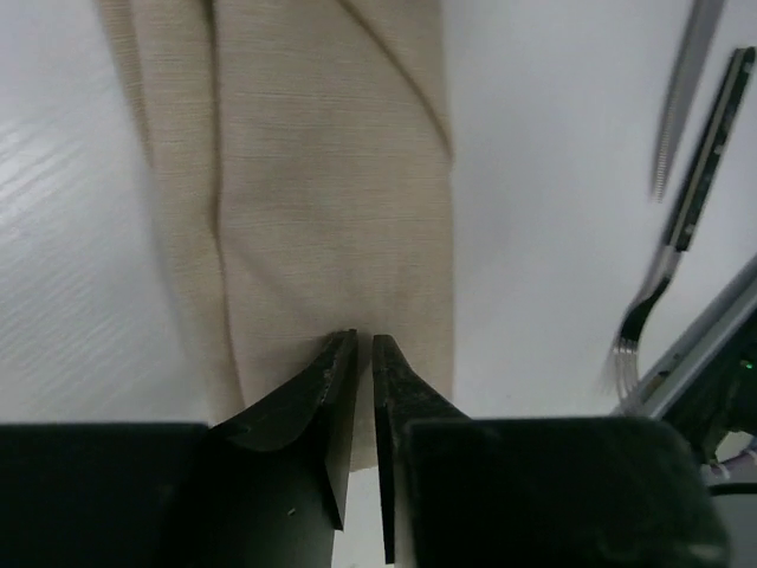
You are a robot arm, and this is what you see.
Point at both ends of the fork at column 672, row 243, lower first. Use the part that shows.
column 604, row 403 and column 756, row 47
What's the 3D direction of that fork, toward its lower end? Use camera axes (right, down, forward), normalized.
(-0.31, 0.94, 0.15)
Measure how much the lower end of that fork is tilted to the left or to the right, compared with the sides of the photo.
left by 23°
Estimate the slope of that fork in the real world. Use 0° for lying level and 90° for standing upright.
2°
